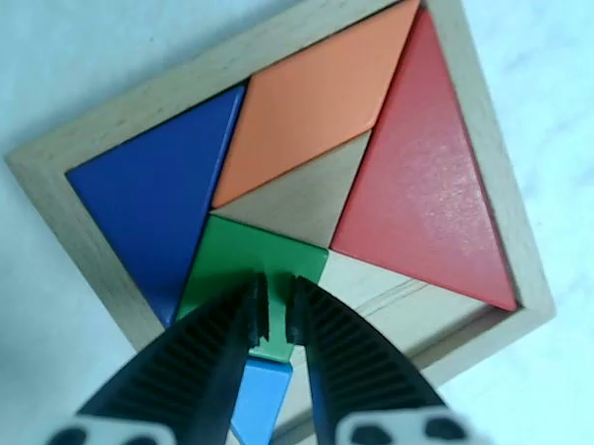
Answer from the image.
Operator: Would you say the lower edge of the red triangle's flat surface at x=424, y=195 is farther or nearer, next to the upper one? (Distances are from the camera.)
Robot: farther
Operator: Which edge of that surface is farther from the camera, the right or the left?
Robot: the right edge
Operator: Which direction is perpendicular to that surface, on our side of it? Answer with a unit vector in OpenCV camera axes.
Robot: x=0.24, y=0.20, z=-0.95
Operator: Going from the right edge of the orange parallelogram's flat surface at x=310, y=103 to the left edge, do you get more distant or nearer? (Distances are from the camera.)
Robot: nearer
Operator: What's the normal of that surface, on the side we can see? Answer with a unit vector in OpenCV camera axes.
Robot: x=0.24, y=0.18, z=-0.95
